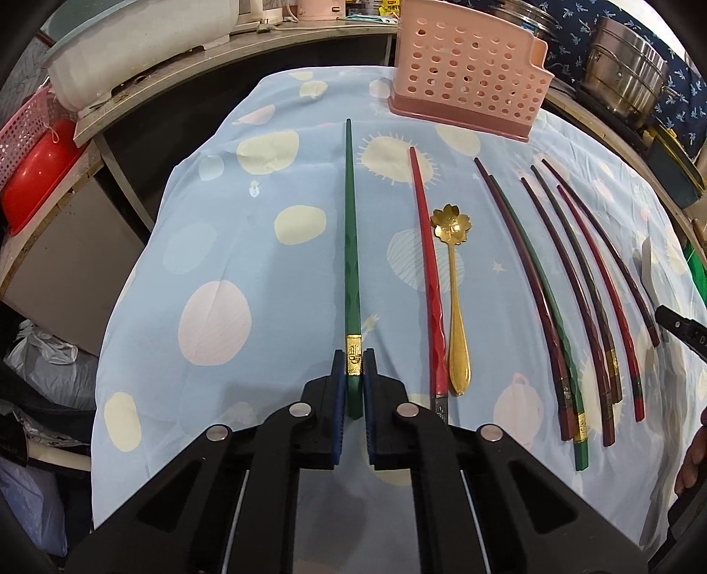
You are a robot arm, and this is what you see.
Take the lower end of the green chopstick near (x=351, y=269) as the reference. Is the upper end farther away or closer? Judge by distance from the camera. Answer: farther away
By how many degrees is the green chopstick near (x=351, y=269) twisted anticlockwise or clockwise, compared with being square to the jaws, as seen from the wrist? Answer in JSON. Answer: {"direction": "anticlockwise", "degrees": 2}
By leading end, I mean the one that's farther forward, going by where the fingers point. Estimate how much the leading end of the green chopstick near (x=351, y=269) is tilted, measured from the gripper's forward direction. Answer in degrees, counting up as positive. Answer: 46
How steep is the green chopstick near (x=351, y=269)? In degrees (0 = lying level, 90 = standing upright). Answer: 0 degrees
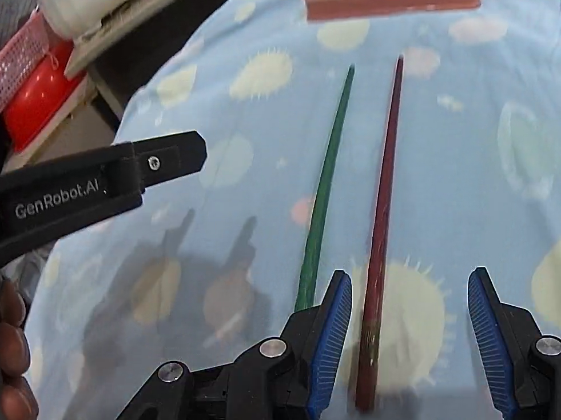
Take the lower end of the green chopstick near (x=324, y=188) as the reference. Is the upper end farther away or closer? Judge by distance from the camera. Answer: farther away
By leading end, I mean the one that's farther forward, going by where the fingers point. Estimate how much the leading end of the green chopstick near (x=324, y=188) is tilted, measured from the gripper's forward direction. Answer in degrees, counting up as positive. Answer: 39
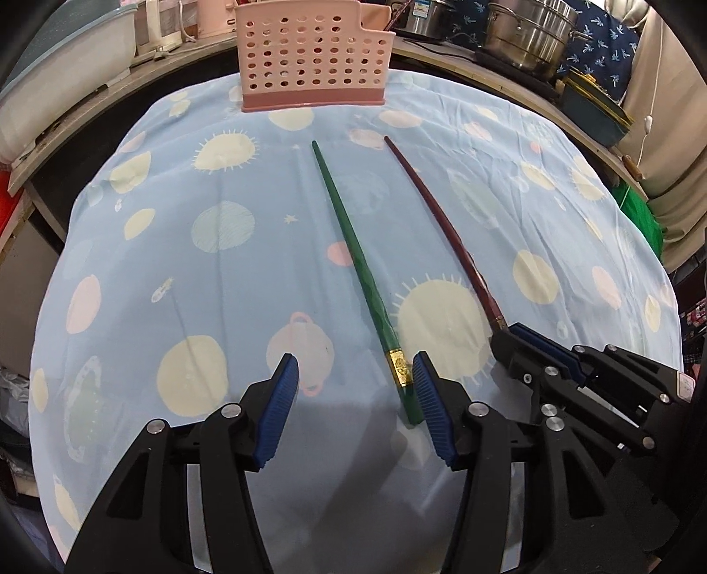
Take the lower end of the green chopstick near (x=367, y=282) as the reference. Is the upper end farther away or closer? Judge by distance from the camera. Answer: farther away
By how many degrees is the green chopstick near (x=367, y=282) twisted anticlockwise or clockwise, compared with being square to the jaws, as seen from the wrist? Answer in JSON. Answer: {"direction": "anticlockwise", "degrees": 23}
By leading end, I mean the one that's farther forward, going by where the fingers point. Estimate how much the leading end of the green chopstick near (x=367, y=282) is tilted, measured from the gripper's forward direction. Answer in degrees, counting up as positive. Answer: 45
